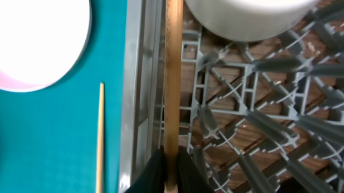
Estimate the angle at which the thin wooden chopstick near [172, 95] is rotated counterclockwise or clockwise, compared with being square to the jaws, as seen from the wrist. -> Clockwise by 1°.
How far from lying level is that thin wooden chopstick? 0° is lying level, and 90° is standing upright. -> 0°.
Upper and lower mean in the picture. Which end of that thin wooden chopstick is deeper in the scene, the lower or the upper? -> The lower end.
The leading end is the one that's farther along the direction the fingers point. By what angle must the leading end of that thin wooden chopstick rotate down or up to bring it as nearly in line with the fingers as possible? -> Turn it down by 74°.
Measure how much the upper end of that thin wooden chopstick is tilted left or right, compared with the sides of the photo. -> Right by 1°.
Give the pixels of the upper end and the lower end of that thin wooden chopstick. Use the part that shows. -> [174, 0] and [170, 191]
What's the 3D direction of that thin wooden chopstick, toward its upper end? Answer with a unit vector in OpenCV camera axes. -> [0.02, -0.99, -0.16]
